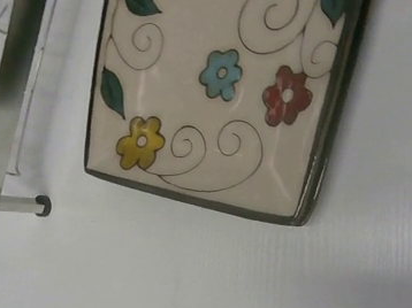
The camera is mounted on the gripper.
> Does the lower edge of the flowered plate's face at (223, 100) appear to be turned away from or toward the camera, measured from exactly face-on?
Toward the camera
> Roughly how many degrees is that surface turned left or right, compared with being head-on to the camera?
Left by 34 degrees
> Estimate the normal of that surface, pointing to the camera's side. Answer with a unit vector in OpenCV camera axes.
[-0.57, -0.18, -0.80]
